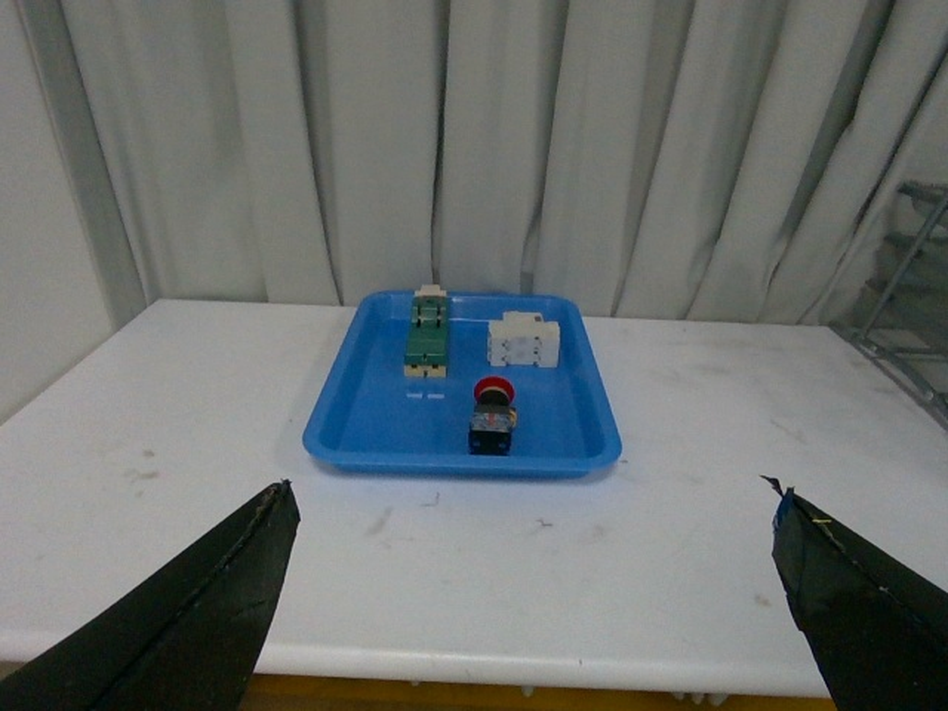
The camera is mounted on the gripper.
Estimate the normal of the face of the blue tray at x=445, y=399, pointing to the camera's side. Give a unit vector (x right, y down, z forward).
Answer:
x=0.03, y=-0.85, z=-0.52
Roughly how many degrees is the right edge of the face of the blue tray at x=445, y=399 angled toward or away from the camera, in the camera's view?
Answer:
0°
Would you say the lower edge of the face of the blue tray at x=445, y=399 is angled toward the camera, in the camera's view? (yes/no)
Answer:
yes
